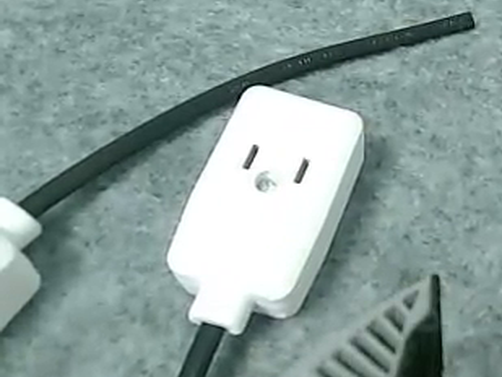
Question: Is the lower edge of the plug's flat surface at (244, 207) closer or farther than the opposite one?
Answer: Closer.

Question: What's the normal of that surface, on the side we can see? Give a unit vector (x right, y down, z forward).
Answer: x=-0.11, y=-0.41, z=-0.91

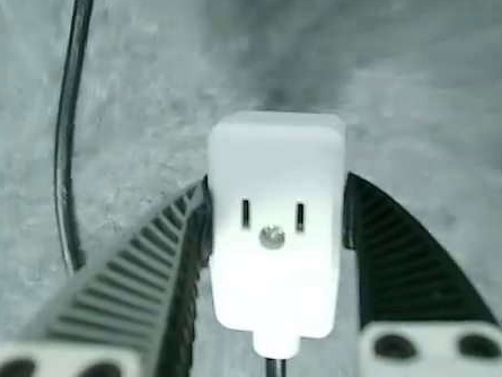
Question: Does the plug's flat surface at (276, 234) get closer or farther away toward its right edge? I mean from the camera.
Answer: Closer.

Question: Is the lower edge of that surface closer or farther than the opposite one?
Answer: Farther.

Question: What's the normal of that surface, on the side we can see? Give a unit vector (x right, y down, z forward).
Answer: x=-0.20, y=0.41, z=-0.89

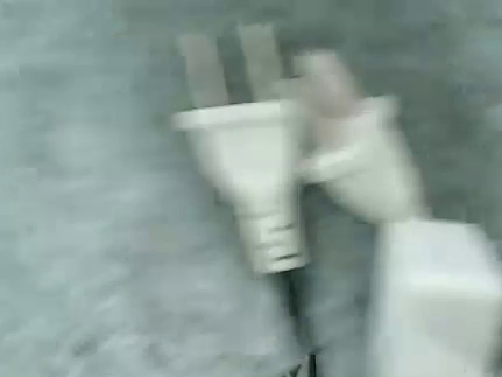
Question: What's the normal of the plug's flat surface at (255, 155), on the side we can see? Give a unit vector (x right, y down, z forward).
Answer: x=-0.19, y=0.20, z=-0.96

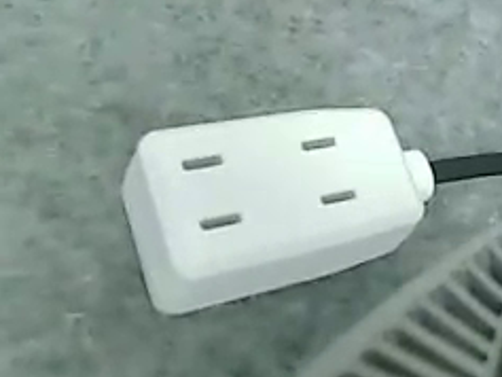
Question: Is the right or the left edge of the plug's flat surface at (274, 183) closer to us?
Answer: Left.

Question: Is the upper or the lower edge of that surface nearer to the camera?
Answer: Lower.

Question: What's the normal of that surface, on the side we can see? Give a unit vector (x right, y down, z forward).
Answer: x=0.22, y=-0.42, z=-0.88

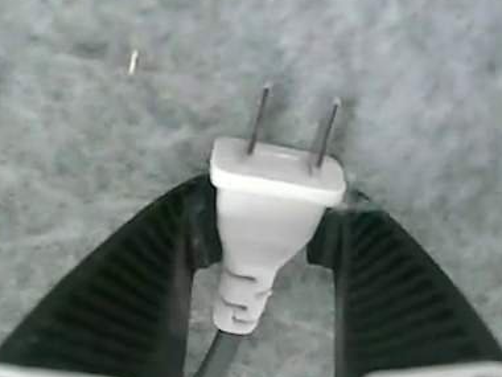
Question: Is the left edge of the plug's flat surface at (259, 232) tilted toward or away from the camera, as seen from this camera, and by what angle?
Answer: 1 degree away.

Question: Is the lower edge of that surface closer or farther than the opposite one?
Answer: Farther.

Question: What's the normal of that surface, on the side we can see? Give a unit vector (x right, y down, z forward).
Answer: x=-0.02, y=0.60, z=-0.80

